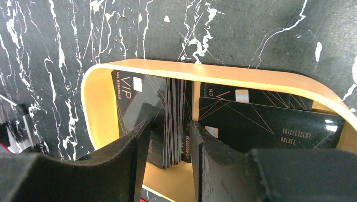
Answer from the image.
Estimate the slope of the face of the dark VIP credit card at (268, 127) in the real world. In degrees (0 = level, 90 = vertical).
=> 1°.
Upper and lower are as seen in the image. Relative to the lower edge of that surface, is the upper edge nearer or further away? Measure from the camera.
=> Nearer.
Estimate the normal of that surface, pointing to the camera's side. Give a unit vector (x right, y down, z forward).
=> (-0.49, 0.32, -0.81)
